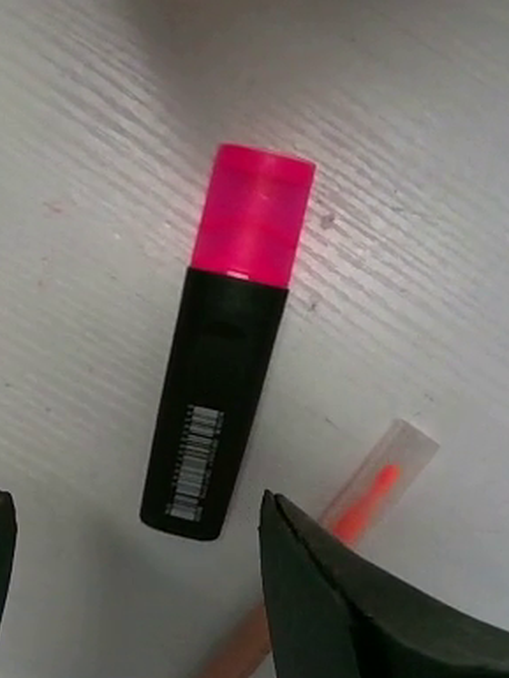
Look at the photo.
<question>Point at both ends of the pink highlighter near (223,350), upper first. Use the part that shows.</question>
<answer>(265,152) and (183,535)</answer>
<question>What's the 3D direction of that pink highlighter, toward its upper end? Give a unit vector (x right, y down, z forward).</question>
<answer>[0.21, -0.97, -0.11]</answer>
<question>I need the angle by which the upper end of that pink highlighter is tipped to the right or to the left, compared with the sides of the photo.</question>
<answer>Right by 12°</answer>
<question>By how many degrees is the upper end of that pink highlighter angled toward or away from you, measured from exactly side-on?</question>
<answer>Toward by 8°</answer>
